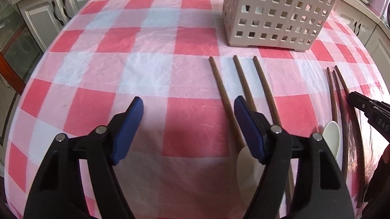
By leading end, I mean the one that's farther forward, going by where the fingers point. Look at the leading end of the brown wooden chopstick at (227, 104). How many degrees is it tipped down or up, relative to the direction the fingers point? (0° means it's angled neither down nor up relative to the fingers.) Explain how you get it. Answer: Ends: upper (210, 56); lower (241, 151)
Axis, lower to upper (right, down, forward): x=-0.19, y=-0.91, z=0.37
Fingers: x=-0.05, y=-0.55, z=0.83
Result: 34 degrees up
